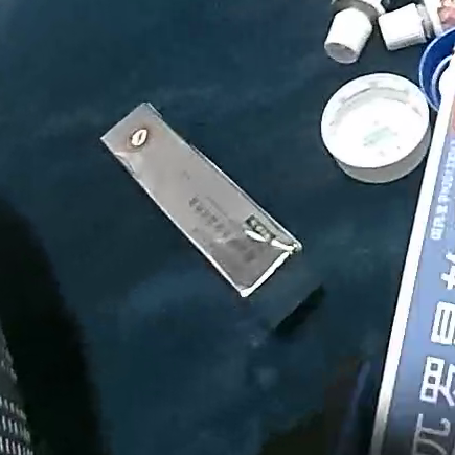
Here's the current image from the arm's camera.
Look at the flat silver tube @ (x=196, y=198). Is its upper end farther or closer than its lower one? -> Farther.
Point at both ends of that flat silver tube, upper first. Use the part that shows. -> (x=120, y=116) and (x=276, y=276)
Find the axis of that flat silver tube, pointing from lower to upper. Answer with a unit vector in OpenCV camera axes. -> [-0.55, -0.53, 0.64]
